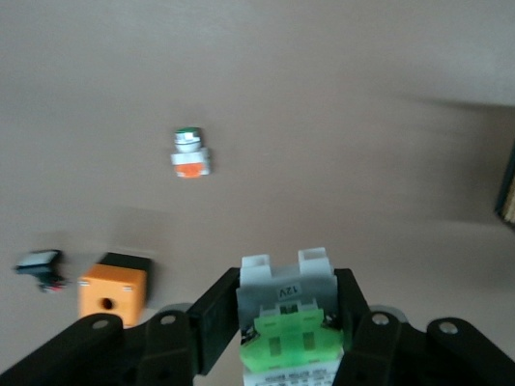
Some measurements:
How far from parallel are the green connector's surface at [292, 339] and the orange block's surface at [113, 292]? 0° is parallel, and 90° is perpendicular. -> 17°.
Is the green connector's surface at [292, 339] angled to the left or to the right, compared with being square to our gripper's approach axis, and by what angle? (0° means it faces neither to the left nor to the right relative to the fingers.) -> Right by 8°.
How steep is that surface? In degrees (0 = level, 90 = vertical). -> 15°.
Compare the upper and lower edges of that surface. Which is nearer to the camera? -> Upper.
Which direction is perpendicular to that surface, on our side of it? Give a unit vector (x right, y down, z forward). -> [-0.01, 0.14, -0.99]
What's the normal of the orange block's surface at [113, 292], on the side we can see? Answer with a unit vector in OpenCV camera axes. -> [-0.14, 0.40, -0.90]
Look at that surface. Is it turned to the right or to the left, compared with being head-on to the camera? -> Left.
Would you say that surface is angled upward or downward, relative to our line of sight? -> Down.
